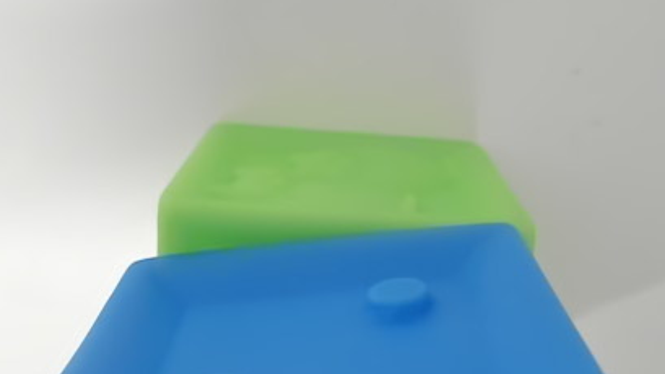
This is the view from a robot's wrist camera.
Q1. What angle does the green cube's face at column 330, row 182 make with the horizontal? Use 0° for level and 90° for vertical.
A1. 89°

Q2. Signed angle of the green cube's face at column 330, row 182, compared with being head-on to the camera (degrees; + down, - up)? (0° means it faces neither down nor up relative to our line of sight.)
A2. -73

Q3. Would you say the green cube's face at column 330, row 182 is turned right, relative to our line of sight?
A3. yep

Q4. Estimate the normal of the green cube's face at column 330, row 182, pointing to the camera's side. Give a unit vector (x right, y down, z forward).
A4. (0.08, -0.95, -0.29)

